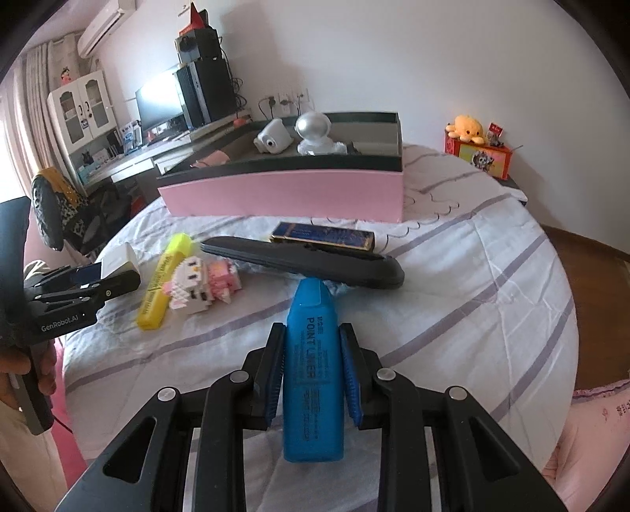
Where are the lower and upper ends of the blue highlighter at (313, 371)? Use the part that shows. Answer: (312, 463) and (313, 277)
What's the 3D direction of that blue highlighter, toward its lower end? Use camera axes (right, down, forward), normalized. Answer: (0.01, 0.68, -0.74)
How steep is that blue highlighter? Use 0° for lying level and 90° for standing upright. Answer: 1°
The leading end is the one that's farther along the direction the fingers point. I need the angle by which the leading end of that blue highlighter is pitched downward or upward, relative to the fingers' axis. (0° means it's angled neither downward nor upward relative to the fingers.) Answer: 31° up
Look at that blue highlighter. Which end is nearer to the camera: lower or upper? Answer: Lower
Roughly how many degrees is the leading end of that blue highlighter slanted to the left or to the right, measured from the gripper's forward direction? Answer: 1° right
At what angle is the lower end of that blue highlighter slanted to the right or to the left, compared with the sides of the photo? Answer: 0°
